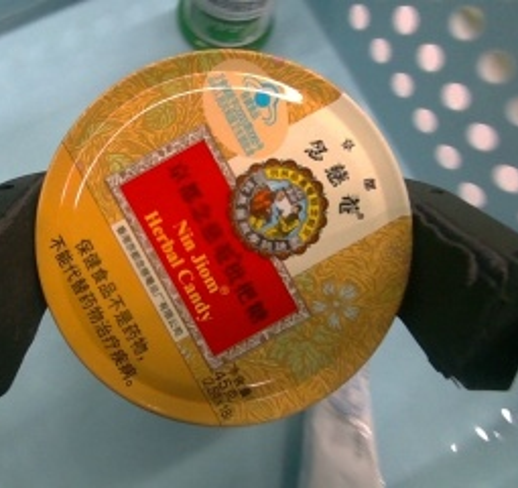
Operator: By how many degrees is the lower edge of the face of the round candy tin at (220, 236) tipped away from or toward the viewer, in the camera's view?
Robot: 0 deg
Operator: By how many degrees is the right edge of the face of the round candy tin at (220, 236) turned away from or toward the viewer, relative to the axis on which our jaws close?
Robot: 0 deg
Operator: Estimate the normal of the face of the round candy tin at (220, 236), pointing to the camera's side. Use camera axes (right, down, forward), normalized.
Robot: [0.16, 0.01, -0.99]
